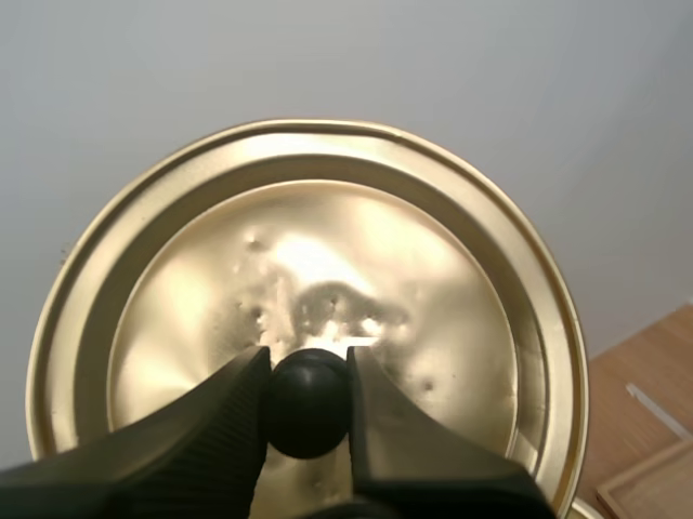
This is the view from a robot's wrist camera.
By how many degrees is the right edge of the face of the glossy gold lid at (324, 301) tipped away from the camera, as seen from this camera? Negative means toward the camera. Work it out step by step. Normal (right, down, forward): (-0.01, -0.10, -0.99)
Result: -3
